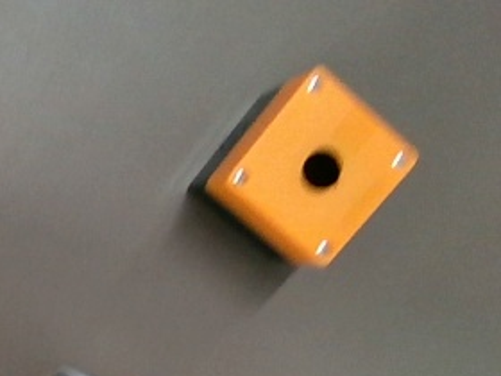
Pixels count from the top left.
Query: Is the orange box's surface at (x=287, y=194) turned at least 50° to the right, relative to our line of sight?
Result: no
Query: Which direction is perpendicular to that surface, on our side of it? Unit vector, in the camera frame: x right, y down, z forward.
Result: (0.39, -0.05, -0.92)
